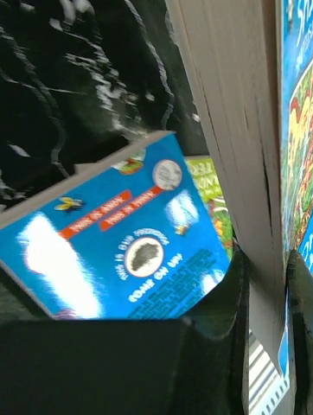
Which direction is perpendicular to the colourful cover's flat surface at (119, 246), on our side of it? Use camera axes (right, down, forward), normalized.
(0.53, 0.14, -0.84)
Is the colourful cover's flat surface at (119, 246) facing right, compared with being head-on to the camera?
yes
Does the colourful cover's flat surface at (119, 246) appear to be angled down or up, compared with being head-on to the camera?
down
